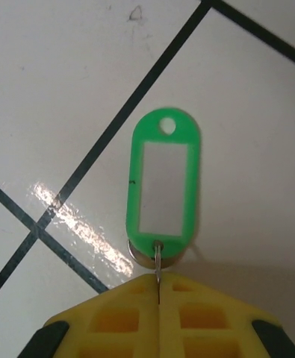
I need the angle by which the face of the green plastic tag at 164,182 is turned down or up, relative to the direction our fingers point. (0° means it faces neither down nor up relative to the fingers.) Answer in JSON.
{"direction": "up", "degrees": 27}

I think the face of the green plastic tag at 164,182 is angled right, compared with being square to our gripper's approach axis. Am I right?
no

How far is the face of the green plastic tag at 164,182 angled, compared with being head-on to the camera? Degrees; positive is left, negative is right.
9

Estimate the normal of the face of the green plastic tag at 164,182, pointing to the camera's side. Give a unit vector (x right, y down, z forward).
[-0.21, -0.01, -0.98]

